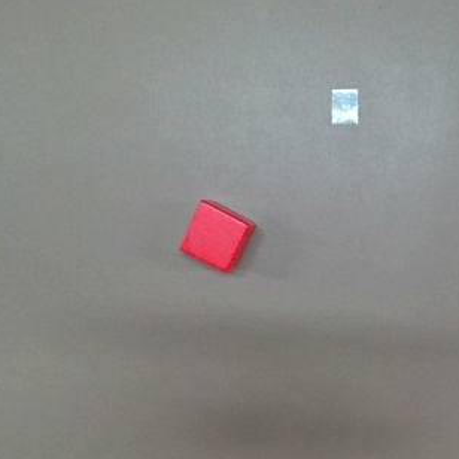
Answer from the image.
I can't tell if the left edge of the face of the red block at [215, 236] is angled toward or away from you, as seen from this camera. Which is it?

Away from me

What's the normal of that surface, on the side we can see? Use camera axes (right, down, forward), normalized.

[-0.23, 0.10, -0.97]

